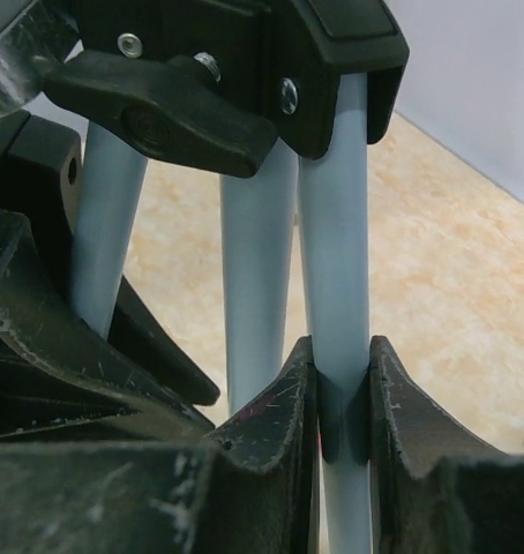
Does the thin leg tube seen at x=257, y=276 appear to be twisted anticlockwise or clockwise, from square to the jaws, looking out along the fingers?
Clockwise.
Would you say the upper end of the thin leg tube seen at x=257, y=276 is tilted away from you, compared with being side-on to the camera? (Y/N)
N
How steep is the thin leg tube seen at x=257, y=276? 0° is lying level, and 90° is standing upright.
72 degrees.
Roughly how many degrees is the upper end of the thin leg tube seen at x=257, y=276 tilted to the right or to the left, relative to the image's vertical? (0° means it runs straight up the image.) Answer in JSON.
{"direction": "right", "degrees": 5}
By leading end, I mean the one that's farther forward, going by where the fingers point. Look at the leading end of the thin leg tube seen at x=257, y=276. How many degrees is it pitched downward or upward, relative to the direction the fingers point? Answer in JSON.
{"direction": "up", "degrees": 65}
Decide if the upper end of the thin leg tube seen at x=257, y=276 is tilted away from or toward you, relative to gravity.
Away.
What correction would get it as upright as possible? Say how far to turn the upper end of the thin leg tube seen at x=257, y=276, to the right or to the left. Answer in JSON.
{"turn": "left", "degrees": 4}
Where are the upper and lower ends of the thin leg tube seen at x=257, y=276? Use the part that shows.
x=269, y=139 and x=246, y=414
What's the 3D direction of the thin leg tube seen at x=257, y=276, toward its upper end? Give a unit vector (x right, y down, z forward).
x=0.08, y=-0.90, z=-0.44
